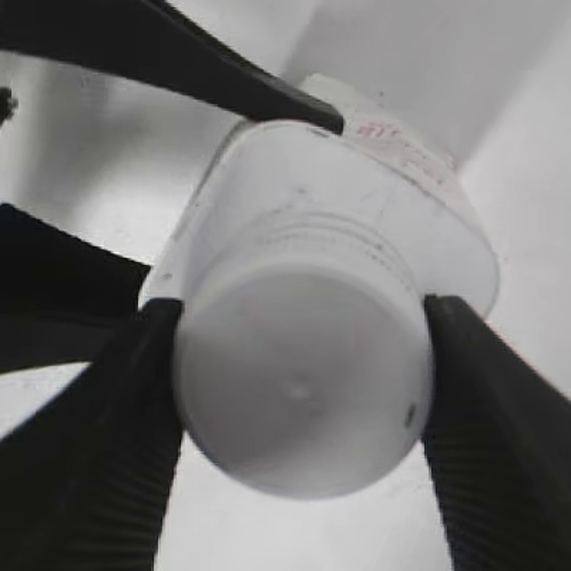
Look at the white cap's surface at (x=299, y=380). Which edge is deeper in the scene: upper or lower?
The lower edge
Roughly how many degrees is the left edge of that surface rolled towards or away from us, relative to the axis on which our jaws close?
Away from us by 2 degrees
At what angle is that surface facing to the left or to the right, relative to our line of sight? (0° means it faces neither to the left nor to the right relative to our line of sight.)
To the left by 2 degrees
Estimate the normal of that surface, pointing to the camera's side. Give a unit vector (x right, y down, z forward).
(-0.05, 0.34, -0.94)
